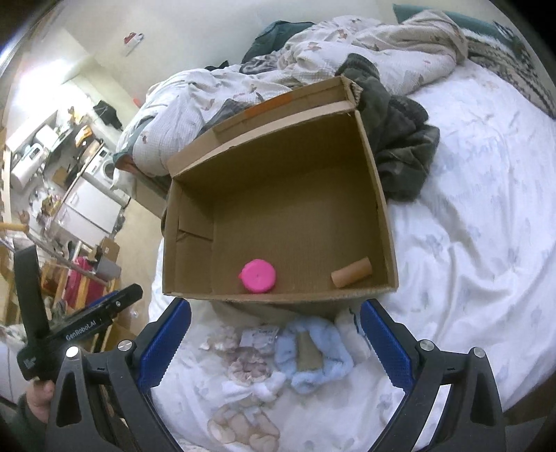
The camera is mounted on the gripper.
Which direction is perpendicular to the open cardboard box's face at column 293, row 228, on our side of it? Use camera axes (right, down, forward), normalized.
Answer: (-0.45, -0.26, -0.85)
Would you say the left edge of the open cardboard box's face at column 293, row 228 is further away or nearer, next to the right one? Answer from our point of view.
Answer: further away
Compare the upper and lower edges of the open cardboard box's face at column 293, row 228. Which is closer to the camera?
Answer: the lower edge
